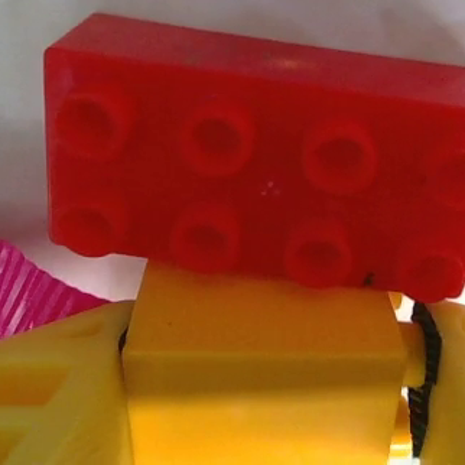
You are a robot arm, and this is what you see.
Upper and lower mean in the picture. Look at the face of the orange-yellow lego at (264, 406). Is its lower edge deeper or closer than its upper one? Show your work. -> Normal (right, down, forward): (-0.02, 0.49, -0.87)
Result: deeper
